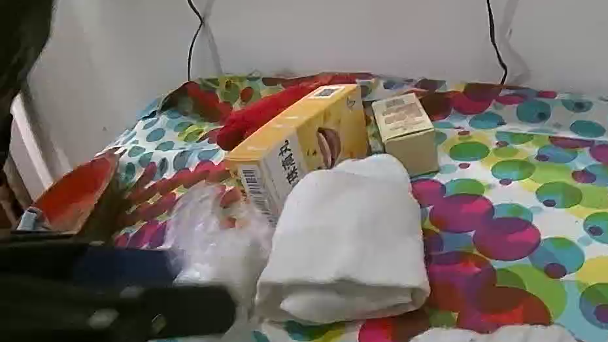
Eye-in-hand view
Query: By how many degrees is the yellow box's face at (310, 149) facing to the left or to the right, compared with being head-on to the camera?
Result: 44° right
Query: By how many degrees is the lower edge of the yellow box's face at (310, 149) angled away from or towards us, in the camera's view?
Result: 5° towards
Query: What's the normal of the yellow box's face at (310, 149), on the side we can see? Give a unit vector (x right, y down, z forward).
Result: x=0.69, y=-0.04, z=-0.73
